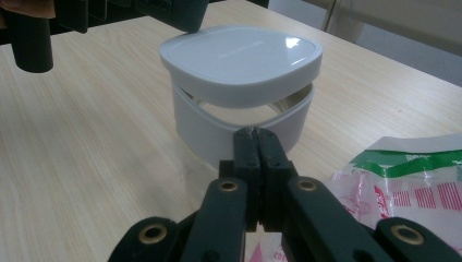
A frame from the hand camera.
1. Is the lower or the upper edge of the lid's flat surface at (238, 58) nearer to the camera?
lower
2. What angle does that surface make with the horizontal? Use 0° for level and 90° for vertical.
3 degrees
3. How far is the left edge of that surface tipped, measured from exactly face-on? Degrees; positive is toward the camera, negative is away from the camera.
4
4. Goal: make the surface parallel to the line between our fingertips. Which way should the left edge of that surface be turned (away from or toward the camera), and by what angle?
0 degrees
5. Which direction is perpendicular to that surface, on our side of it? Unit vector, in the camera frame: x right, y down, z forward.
(0.01, -0.74, -0.67)
